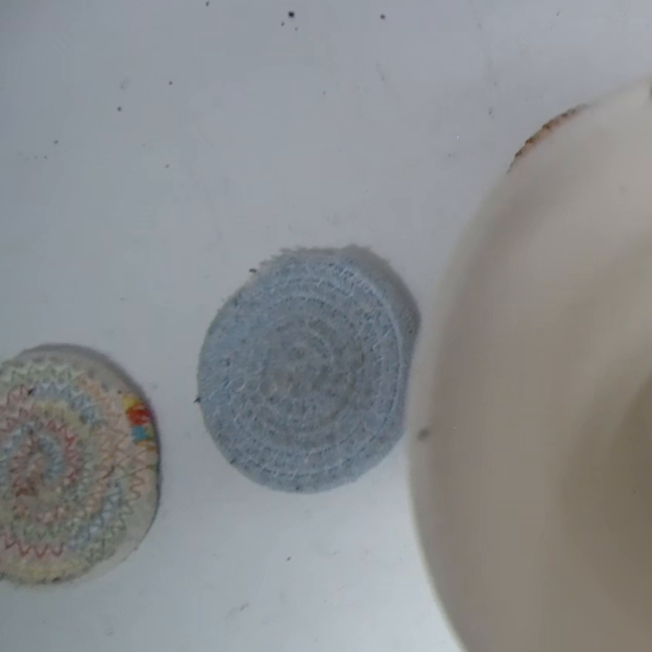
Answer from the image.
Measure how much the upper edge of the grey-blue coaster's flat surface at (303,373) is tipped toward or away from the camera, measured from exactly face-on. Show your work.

Normal (right, down, forward): (-0.65, -0.18, -0.74)
Result: 9 degrees away

